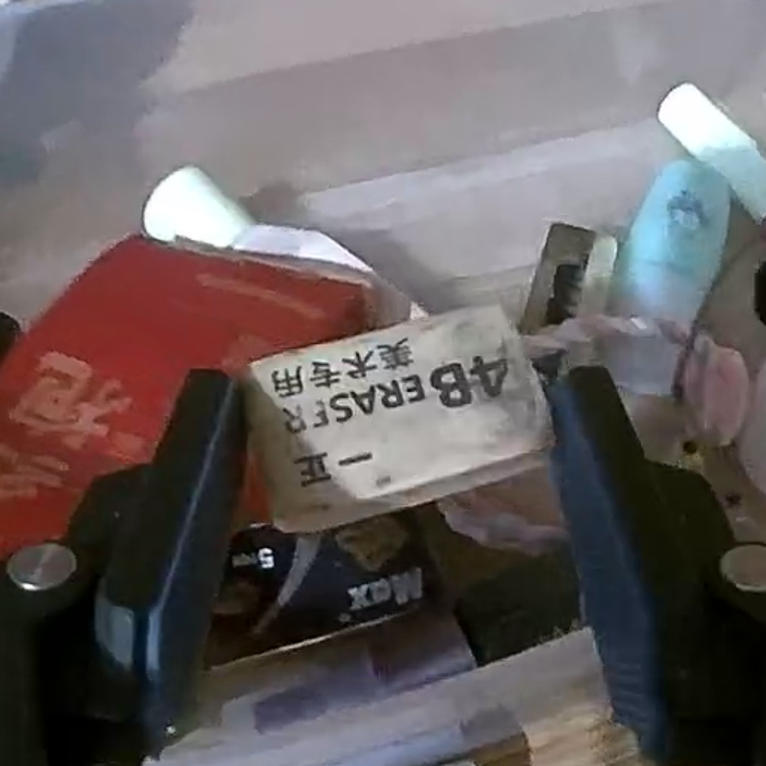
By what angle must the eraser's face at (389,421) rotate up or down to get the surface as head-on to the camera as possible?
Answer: turn it down by 23°
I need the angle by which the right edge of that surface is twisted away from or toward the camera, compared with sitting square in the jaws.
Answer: 0°
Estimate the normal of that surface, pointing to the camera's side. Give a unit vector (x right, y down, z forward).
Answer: x=-0.01, y=-0.43, z=-0.90
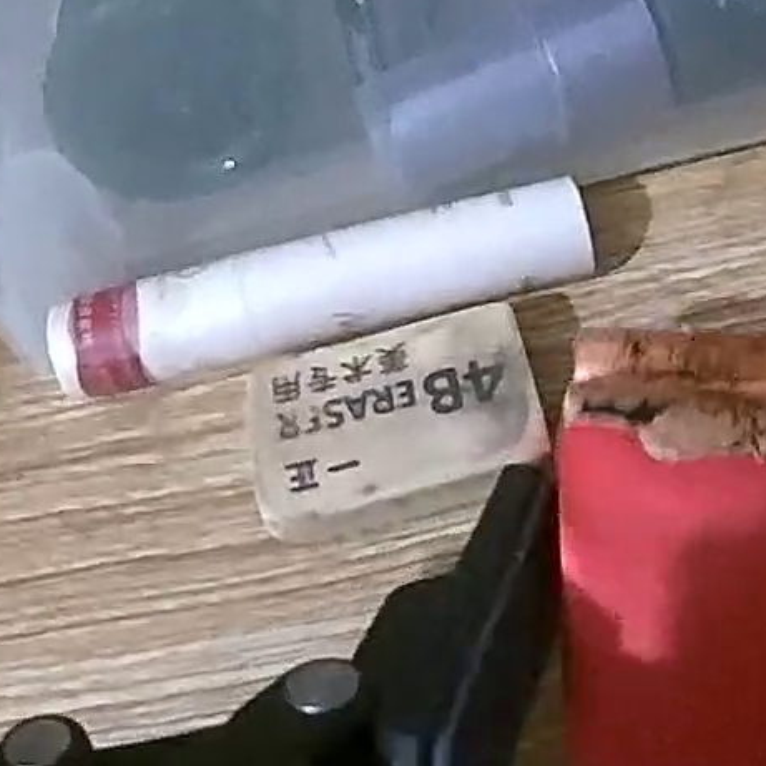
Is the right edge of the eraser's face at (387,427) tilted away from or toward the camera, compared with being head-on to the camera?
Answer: toward
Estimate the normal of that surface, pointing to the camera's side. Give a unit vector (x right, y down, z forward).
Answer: x=-0.20, y=-0.49, z=-0.85
